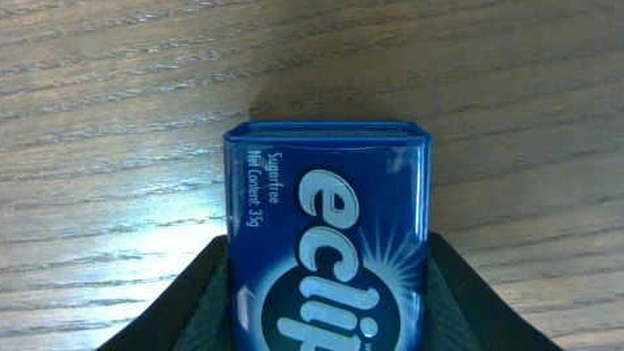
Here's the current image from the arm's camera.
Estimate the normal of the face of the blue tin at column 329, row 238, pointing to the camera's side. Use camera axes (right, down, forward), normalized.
[-0.07, 0.19, -0.98]

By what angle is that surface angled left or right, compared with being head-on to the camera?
left by 2 degrees

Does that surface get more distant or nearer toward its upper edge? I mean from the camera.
nearer

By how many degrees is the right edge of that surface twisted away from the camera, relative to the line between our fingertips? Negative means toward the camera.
-3

